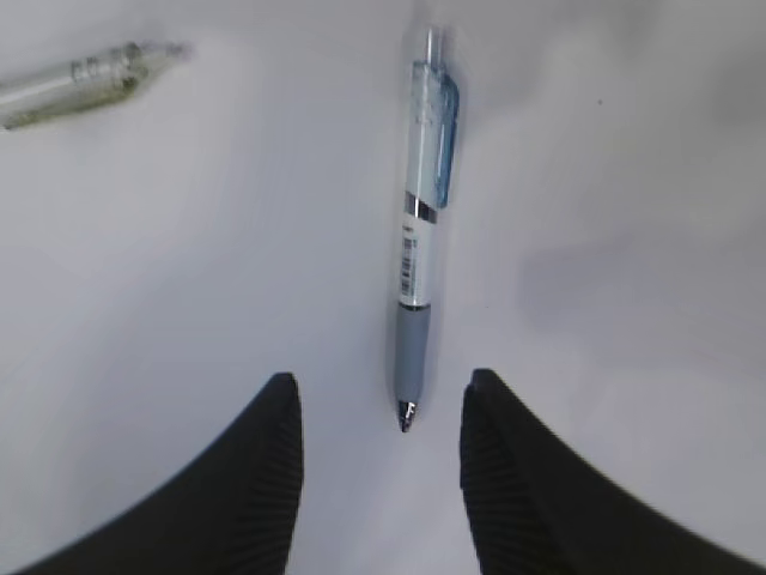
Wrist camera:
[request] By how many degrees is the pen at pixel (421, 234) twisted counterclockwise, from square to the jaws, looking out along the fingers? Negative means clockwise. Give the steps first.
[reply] Ends: upper (441, 27); lower (402, 431)
Axis, lower to upper (right, down, forward): x=0.07, y=-0.94, z=-0.32
Fingers: x=-0.02, y=-0.45, z=0.89
Result: -4
